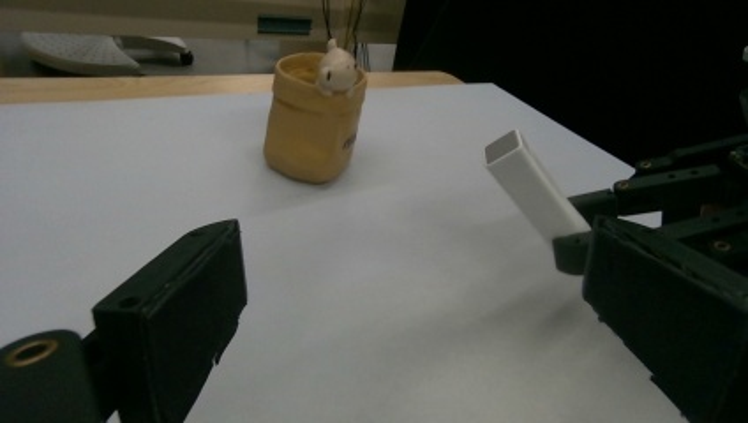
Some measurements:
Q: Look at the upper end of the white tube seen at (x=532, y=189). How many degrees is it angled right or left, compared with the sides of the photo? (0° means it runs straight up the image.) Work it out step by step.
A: Ends: upper (x=497, y=140); lower (x=569, y=240)
Result: 36 degrees left
